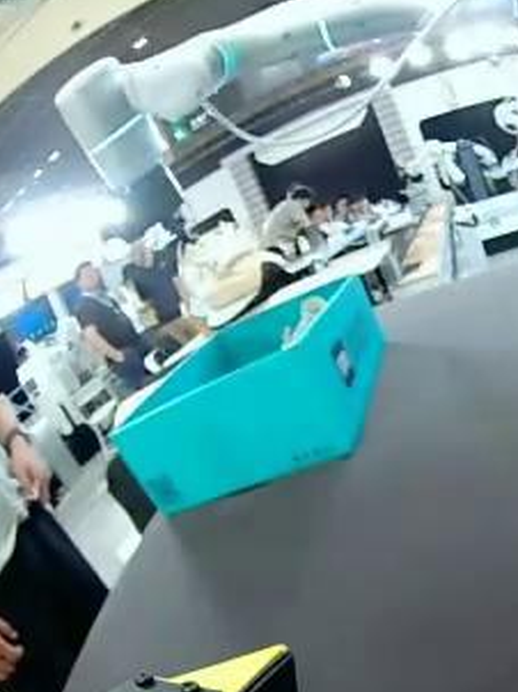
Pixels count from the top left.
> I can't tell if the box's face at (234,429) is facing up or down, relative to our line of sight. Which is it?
down
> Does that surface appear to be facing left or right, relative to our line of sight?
left
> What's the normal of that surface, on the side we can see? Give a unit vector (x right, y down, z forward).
[-0.31, 0.37, -0.88]
